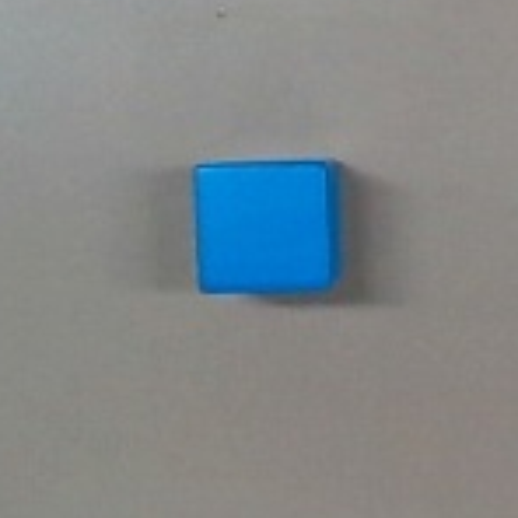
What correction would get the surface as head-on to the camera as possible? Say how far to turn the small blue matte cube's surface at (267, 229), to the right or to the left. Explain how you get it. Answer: Normal (right, down, forward): x=-0.16, y=0.01, z=-0.99
Result: Turn it 9 degrees right.
